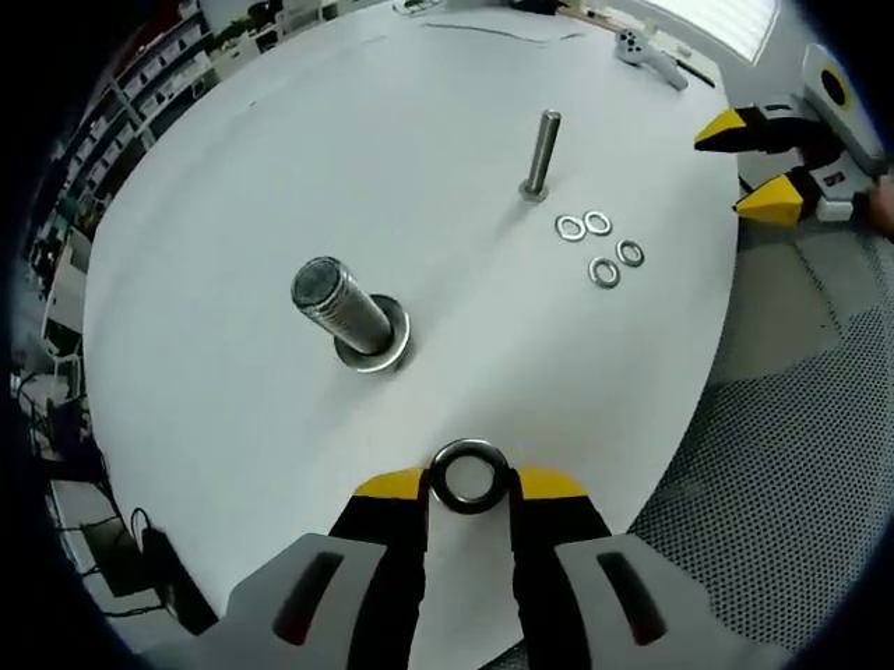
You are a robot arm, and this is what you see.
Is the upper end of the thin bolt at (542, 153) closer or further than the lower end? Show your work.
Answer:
Ends: upper (553, 110); lower (531, 196)
Axis, lower to upper (right, down, forward): (-0.07, -0.27, -0.96)
Result: closer
